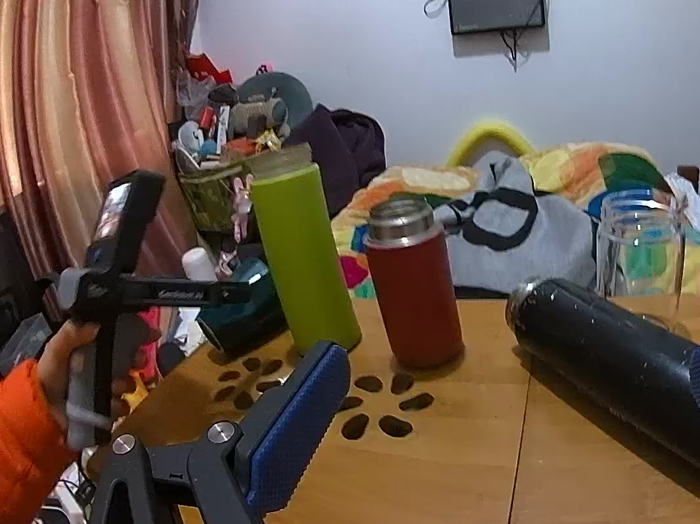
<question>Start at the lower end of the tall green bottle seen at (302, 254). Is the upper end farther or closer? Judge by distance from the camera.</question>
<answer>closer</answer>
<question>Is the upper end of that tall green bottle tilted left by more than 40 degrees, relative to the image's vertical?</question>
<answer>no</answer>
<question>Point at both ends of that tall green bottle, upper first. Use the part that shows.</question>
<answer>(274, 151) and (339, 355)</answer>
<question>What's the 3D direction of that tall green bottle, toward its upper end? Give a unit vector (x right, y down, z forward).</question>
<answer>x=-0.27, y=-0.90, z=-0.35</answer>
